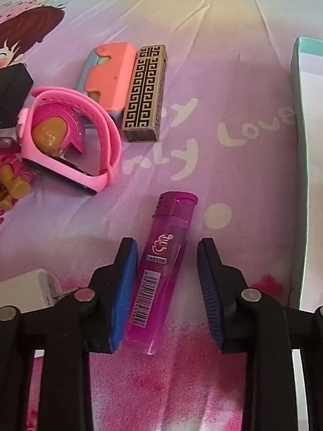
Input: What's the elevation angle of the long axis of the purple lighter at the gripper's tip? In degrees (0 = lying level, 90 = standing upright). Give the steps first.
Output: Ends: upper (179, 190); lower (139, 352)
Axis, lower to upper (right, down, forward): x=0.24, y=-0.92, z=0.31
Up: x=-0.13, y=-0.32, z=-0.94
Result: 2°
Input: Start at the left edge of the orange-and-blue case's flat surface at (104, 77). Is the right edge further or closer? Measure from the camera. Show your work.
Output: Normal (right, down, forward): x=-0.15, y=-0.28, z=-0.95
Result: closer
